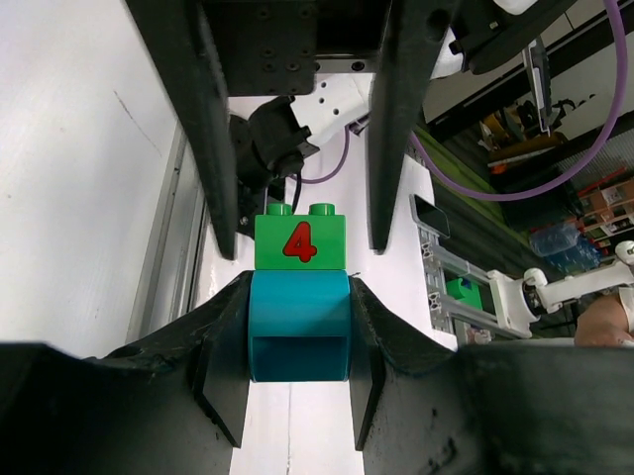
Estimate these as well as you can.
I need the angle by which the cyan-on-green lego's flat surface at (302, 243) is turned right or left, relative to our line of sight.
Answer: 2° right.
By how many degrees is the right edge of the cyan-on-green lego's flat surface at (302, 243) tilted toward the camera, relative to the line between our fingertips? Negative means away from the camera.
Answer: -4
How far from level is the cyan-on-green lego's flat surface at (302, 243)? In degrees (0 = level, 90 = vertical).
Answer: 43°.
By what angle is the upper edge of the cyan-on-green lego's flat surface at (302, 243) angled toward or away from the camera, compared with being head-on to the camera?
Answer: 4° away from the camera.
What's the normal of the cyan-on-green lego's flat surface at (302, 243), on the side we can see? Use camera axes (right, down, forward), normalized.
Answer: x=0.06, y=-0.08, z=-0.99
